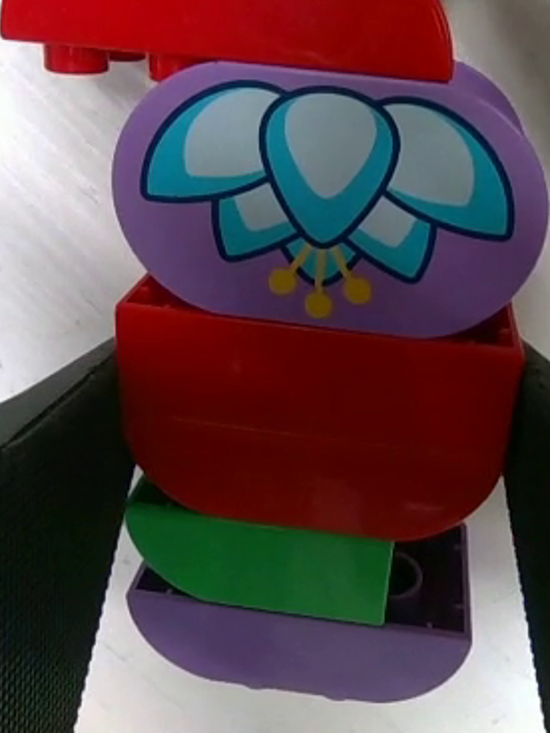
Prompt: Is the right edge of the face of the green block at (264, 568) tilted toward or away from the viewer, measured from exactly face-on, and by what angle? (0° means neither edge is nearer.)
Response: Toward by 15 deg

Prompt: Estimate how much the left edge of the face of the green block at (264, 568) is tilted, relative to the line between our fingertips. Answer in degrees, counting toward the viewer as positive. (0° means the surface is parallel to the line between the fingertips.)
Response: -6

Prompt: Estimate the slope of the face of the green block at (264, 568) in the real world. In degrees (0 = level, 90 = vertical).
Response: 3 deg

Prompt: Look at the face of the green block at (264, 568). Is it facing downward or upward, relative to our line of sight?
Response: Down

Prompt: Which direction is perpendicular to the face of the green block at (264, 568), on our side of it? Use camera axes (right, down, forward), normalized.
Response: x=-0.20, y=0.42, z=-0.88

